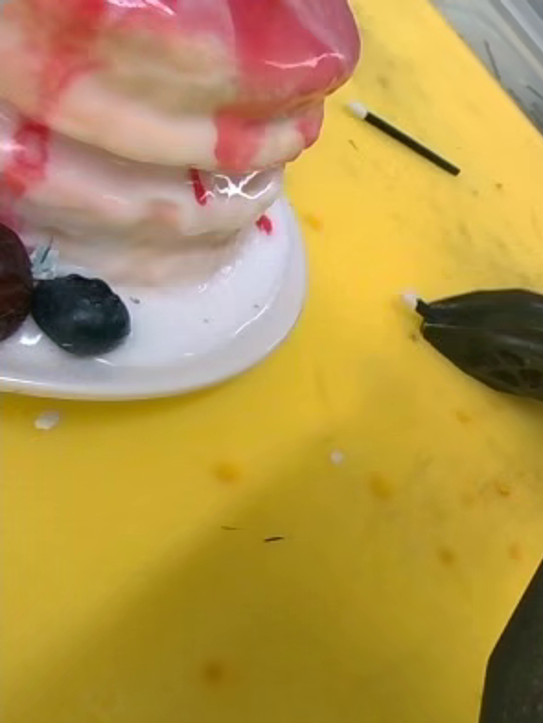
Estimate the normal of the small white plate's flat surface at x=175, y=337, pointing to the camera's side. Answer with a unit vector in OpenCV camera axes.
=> (0.57, -0.46, -0.68)
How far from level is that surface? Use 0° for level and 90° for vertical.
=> 10 degrees
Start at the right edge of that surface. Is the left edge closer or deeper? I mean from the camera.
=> closer
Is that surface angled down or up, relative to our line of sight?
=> up
